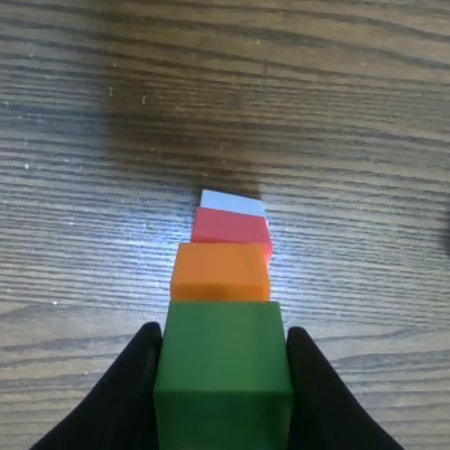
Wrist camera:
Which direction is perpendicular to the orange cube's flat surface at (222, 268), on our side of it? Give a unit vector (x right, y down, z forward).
[0.06, -0.88, -0.47]
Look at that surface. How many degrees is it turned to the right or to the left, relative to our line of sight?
6° to the right
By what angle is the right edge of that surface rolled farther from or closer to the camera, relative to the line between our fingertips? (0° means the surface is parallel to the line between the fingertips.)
2° farther from the camera
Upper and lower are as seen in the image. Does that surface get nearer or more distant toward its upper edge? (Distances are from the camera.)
more distant
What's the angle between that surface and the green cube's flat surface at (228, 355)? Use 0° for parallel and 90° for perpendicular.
4°
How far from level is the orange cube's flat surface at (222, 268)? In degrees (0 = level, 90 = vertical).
82°
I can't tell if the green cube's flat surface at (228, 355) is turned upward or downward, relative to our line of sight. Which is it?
upward
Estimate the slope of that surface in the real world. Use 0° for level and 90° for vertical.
79°
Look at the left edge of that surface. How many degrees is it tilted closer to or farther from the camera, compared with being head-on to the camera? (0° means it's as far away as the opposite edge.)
3° closer to the camera
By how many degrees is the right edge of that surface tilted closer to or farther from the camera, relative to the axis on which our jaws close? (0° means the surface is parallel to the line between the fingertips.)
0°
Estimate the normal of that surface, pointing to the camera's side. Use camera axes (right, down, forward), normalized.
[0.03, -0.85, -0.52]
